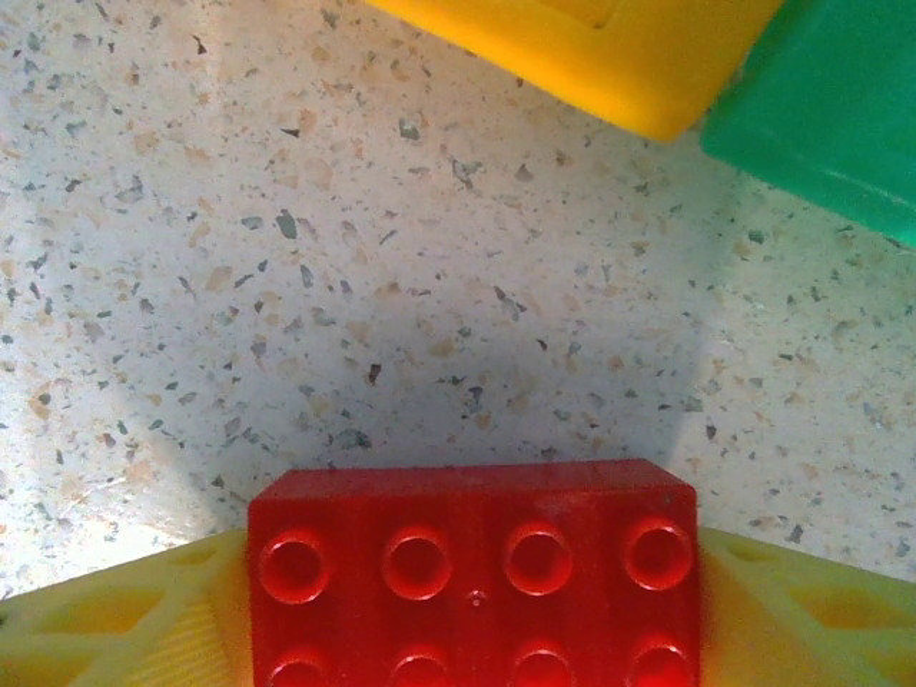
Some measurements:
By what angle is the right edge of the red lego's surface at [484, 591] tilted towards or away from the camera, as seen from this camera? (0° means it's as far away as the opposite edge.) 3° away
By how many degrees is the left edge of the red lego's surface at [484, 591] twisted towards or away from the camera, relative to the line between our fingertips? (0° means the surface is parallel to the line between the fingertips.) 1° towards
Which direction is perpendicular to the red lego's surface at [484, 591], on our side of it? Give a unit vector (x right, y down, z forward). (0.00, -0.07, -1.00)
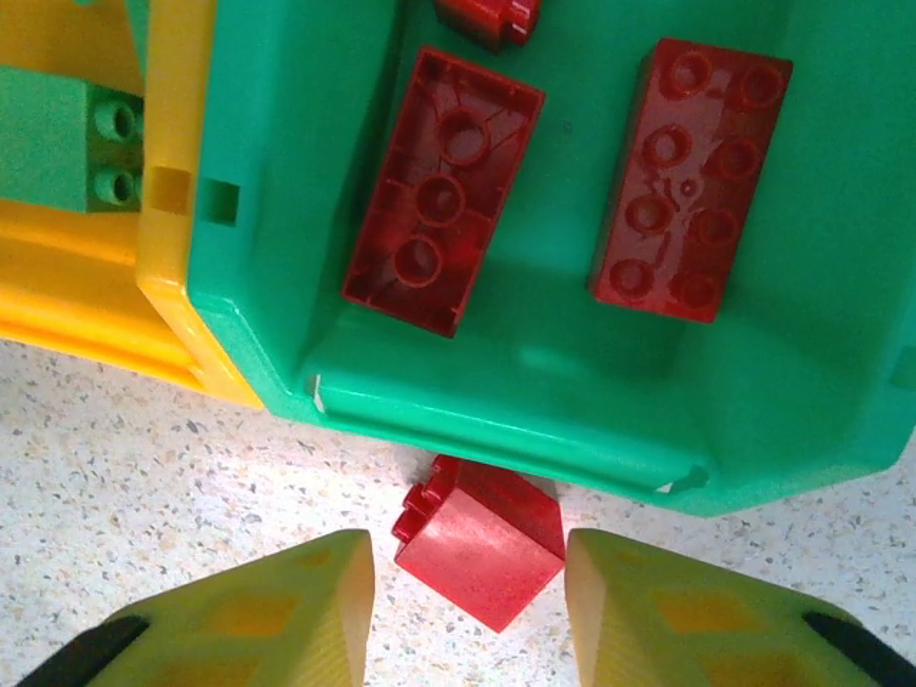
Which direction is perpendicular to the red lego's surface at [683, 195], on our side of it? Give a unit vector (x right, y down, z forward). (-0.11, 0.23, -0.97)
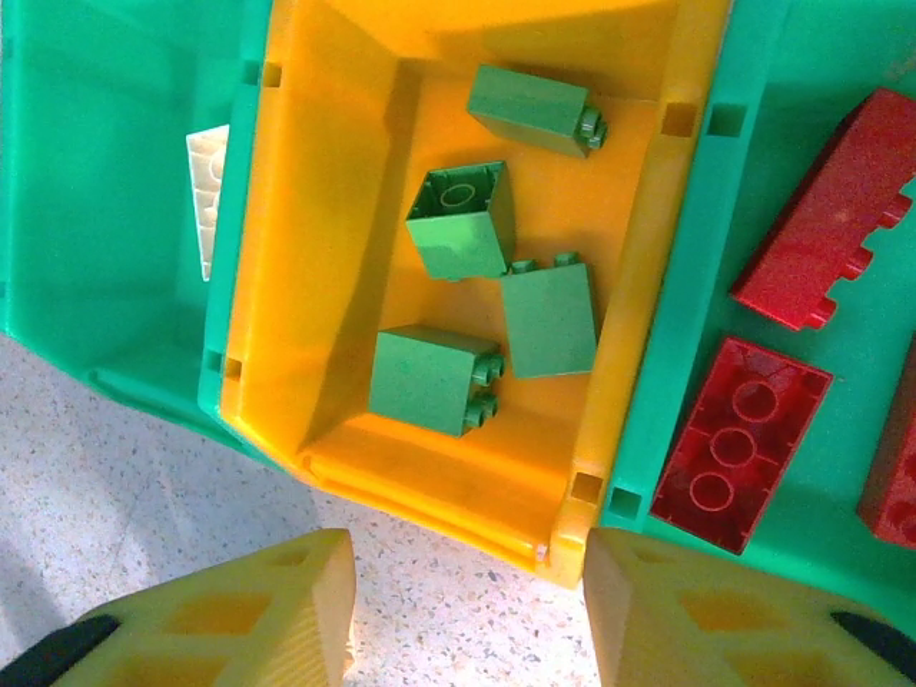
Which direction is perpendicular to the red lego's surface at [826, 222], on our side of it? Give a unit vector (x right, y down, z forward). (-0.36, 0.11, -0.93)
